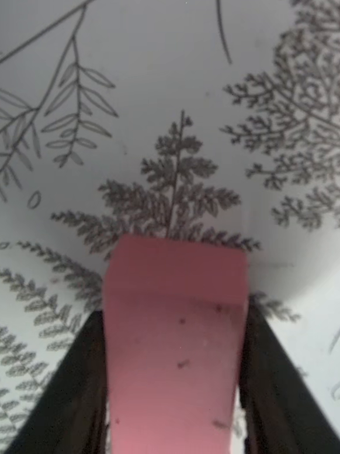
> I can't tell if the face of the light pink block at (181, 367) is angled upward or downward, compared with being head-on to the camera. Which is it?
Down
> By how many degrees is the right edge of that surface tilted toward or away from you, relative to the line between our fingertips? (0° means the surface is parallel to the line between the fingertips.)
Toward by 3°
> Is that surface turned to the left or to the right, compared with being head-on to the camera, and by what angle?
Left by 4°
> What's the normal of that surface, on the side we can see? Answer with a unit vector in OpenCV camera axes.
x=-0.06, y=0.58, z=-0.81
